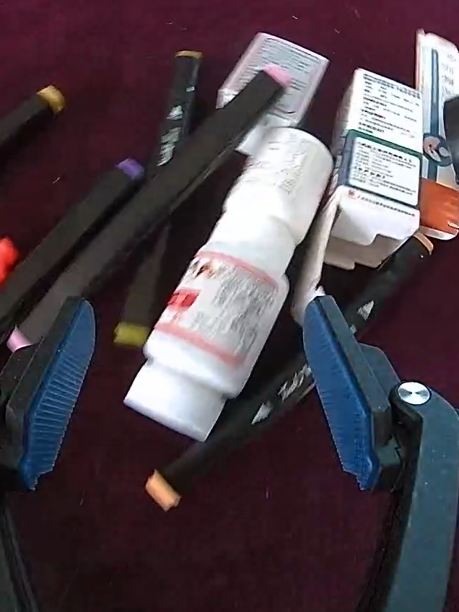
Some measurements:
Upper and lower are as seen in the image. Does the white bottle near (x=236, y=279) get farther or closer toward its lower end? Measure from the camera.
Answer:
closer
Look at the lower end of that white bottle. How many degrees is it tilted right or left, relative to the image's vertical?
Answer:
left by 25 degrees
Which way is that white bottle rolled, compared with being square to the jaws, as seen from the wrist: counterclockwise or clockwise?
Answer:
clockwise
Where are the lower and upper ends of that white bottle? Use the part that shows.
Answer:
(x=164, y=425) and (x=302, y=130)
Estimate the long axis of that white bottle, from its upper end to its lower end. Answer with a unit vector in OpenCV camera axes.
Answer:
(-0.40, 0.87, -0.29)
